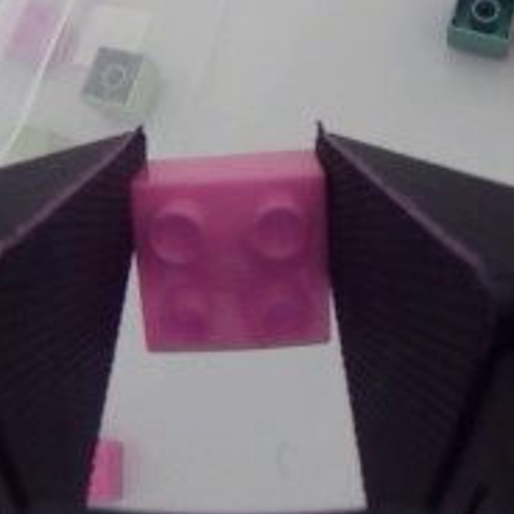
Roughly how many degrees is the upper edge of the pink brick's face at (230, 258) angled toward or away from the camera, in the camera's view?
Toward the camera by 23°.
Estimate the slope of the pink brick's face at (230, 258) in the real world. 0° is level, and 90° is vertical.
33°.
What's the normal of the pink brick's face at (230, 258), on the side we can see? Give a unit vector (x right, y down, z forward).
[0.03, 0.38, -0.92]
